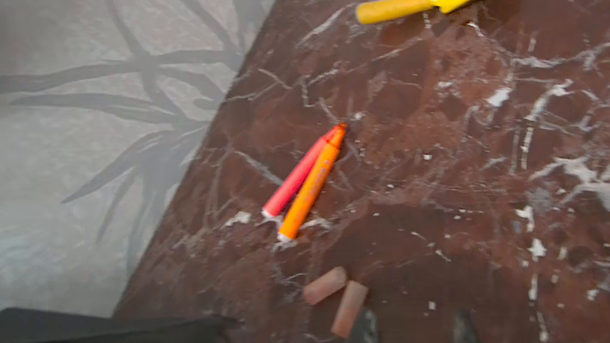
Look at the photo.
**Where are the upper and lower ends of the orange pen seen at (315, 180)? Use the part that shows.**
(345, 123) and (283, 240)

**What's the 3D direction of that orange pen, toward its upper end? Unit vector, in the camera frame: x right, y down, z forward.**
x=0.48, y=-0.87, z=0.09

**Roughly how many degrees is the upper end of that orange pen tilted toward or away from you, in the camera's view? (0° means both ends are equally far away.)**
5° away

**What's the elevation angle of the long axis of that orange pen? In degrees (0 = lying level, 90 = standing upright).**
0°

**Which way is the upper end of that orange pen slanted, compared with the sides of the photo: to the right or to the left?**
right

